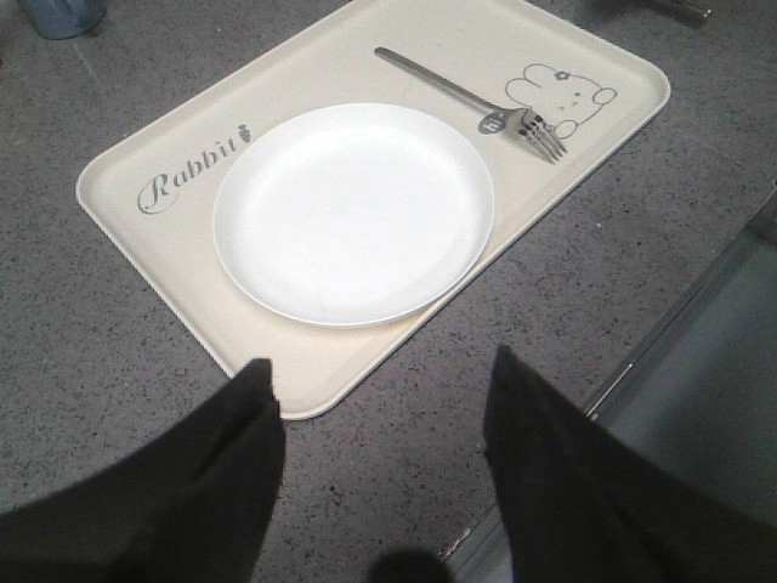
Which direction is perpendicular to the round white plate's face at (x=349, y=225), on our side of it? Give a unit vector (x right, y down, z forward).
[-0.08, -0.49, -0.87]

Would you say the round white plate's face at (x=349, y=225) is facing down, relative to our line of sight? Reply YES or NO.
NO

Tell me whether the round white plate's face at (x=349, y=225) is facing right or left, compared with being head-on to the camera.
Left.

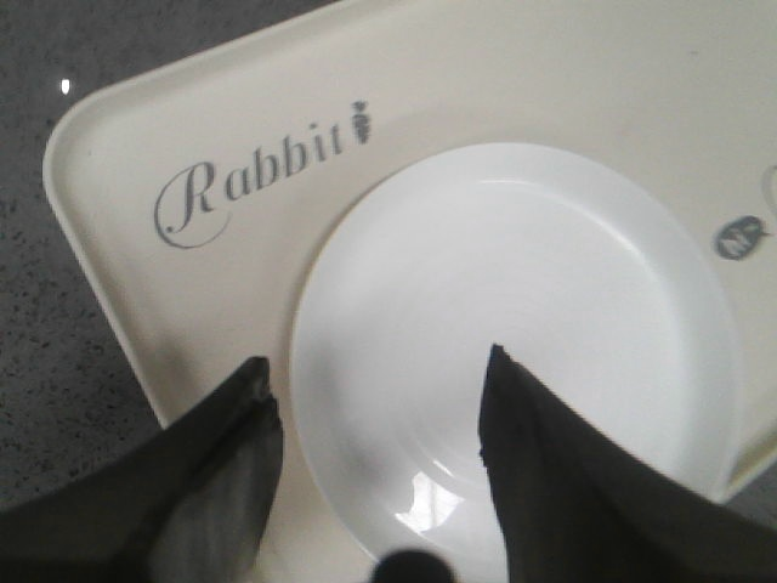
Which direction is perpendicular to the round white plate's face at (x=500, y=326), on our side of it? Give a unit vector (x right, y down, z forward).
[0.19, -0.17, -0.97]

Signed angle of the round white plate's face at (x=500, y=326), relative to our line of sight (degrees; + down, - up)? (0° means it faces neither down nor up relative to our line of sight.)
-8

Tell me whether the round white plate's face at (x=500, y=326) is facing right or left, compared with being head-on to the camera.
Right.

